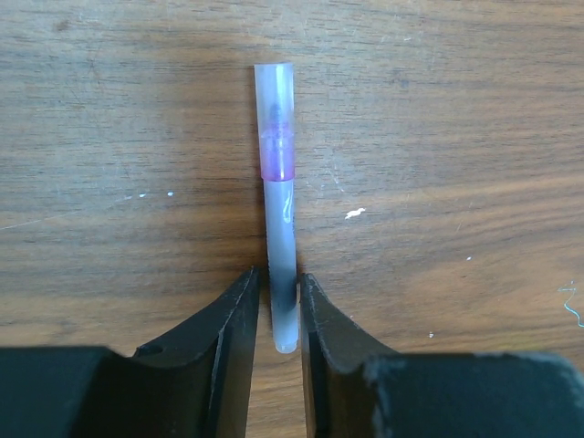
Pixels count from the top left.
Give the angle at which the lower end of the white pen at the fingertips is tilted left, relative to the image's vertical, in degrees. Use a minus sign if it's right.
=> -2
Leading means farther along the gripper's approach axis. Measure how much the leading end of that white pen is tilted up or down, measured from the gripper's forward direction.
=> 66° up
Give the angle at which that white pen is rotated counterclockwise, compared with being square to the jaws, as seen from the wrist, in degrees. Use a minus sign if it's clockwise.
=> 2
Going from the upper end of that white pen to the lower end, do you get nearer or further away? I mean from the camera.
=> further away
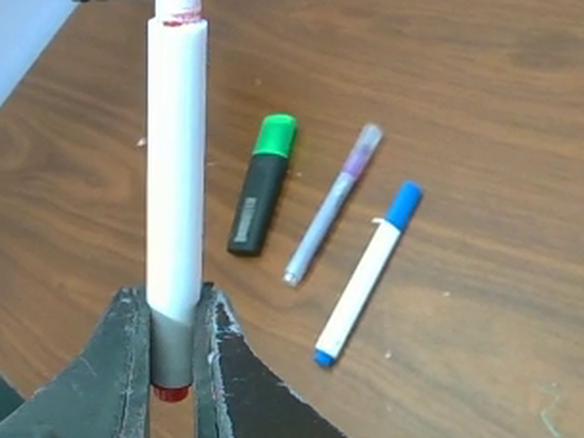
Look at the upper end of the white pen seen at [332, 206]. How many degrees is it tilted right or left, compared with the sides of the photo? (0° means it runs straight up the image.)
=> 29° right
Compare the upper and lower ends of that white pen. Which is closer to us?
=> lower
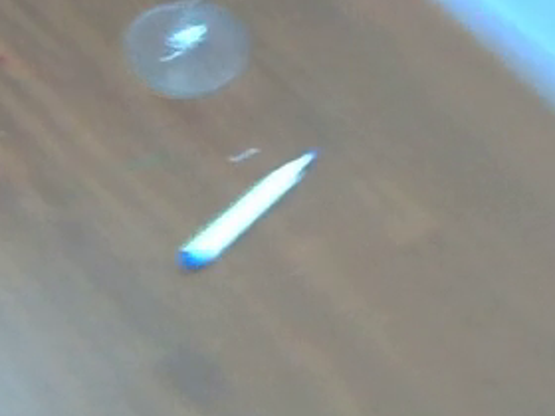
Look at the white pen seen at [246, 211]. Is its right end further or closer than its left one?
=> further
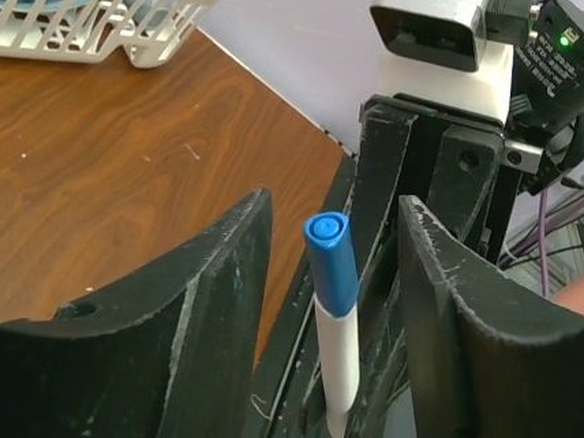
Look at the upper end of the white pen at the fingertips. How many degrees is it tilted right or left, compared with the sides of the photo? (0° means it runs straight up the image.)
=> 4° left
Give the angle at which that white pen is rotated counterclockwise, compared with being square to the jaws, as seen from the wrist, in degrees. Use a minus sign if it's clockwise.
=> 1
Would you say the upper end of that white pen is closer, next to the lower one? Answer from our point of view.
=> yes
